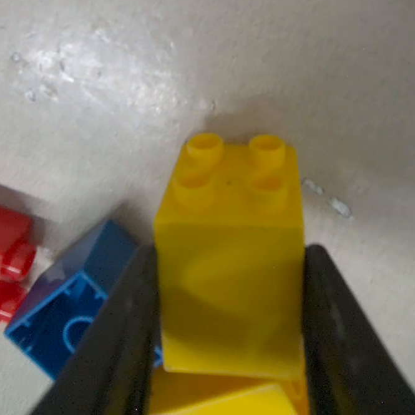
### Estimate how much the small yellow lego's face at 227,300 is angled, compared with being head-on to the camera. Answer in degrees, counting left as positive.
6

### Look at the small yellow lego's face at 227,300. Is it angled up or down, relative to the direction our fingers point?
Up

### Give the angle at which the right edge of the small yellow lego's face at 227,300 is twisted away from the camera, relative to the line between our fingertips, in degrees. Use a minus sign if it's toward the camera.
-5

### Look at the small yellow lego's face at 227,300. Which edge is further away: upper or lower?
Lower

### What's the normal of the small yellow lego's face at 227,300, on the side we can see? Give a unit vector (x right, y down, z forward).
x=-0.12, y=0.51, z=-0.85

